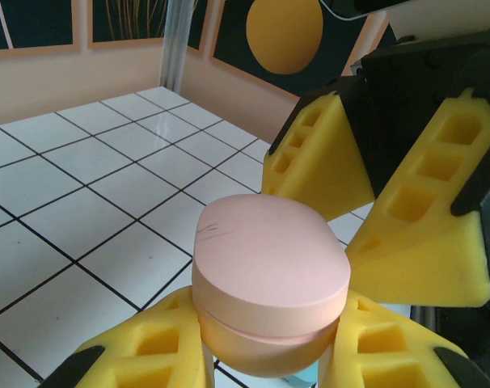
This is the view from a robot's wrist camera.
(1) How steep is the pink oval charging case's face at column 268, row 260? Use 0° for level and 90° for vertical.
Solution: 12 deg
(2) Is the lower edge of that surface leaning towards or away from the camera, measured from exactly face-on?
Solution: towards
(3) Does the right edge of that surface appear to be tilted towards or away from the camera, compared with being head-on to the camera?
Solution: away
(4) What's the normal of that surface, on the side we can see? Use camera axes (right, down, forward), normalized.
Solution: (0.09, -0.83, -0.54)
